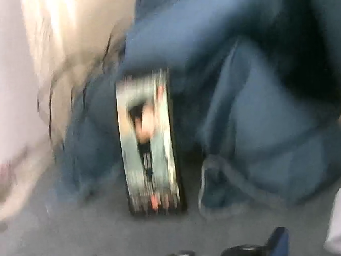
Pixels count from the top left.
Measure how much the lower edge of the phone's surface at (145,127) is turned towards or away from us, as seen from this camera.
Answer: away from us by 1 degree
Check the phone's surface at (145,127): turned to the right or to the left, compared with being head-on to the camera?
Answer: to the left
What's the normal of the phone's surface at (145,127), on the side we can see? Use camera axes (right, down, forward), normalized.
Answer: x=-0.41, y=0.01, z=-0.91
